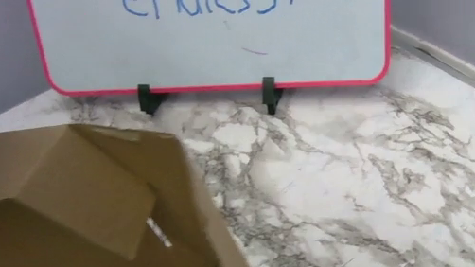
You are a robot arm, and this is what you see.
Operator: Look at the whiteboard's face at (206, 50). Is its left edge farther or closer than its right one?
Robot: Farther.
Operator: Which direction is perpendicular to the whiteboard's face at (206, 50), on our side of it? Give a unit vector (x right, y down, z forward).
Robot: (-0.33, 0.11, -0.94)
